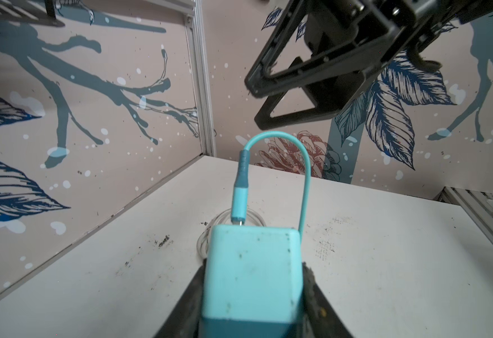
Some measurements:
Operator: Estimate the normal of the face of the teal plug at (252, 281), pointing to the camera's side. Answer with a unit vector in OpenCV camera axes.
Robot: x=-0.02, y=-0.39, z=-0.92
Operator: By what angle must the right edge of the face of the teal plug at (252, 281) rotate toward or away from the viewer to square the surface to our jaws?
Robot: turn it 1 deg away from the viewer
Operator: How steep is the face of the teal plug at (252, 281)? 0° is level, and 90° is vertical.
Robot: 39 deg
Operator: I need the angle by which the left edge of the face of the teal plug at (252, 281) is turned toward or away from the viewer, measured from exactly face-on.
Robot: 0 deg
